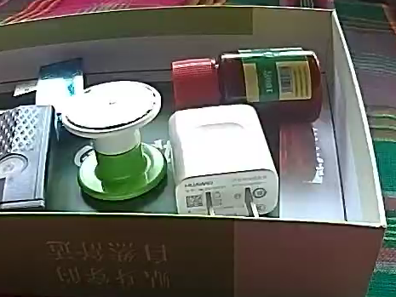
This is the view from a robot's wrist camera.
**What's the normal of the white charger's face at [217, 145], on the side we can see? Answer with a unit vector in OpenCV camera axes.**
(-0.05, -0.80, -0.60)

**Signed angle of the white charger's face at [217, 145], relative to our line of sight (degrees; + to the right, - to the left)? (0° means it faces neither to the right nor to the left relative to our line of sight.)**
-2

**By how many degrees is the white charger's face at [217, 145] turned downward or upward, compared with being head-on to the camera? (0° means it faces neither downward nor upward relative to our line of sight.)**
up by 53 degrees

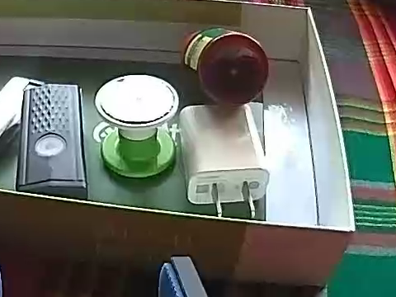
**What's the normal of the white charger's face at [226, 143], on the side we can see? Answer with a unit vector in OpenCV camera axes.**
(0.07, -0.70, -0.71)

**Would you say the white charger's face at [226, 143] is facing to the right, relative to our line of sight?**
yes

